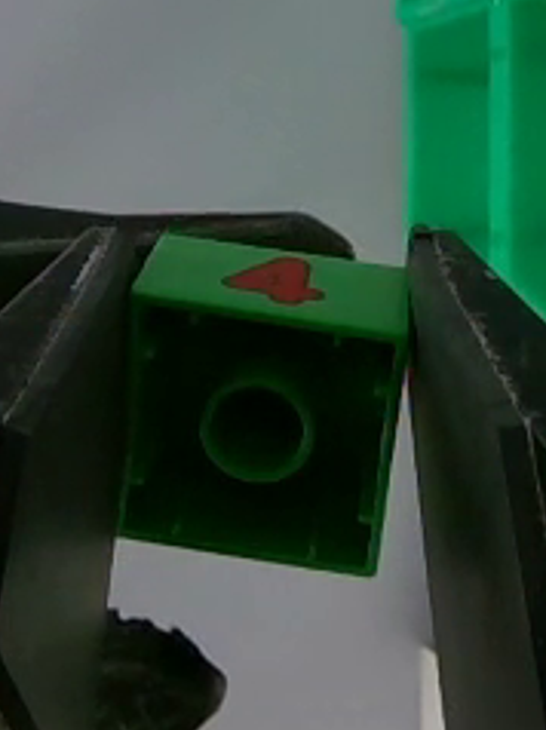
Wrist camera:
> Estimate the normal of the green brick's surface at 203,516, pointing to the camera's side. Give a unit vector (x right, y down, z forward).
[-0.08, 0.37, -0.92]
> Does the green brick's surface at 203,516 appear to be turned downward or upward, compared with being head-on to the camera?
downward
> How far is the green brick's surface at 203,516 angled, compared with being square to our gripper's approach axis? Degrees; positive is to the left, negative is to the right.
5
